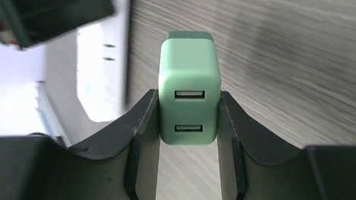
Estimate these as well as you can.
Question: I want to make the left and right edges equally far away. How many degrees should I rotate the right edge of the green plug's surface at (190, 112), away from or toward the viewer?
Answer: Turn it 2 degrees toward the viewer

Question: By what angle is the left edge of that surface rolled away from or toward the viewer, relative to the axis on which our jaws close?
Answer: 3 degrees toward

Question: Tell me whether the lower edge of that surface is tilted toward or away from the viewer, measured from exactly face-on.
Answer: Away

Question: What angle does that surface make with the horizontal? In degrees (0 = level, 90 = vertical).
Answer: 57 degrees

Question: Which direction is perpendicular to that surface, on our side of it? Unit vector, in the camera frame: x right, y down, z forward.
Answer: (0.00, 0.53, -0.85)

